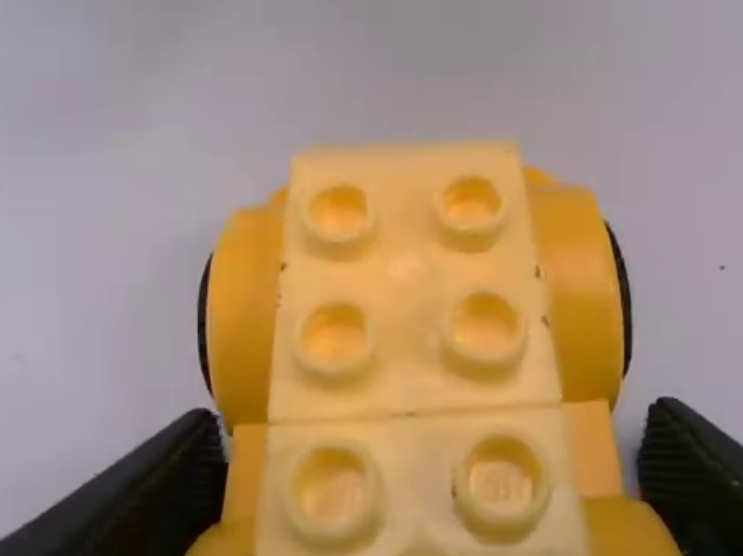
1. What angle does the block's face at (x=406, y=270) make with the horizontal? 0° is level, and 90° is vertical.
1°
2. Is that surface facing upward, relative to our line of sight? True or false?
True
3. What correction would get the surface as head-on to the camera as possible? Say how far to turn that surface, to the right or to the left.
Turn it to the right by 3°
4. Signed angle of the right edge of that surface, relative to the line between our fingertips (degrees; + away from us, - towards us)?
-1
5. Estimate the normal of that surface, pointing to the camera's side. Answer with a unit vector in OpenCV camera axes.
x=-0.10, y=-0.48, z=-0.87
